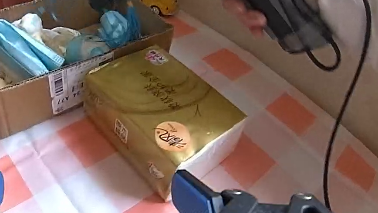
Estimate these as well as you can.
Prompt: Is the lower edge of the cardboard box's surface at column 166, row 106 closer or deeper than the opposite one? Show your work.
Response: Normal (right, down, forward): (0.22, -0.68, -0.70)
Result: closer

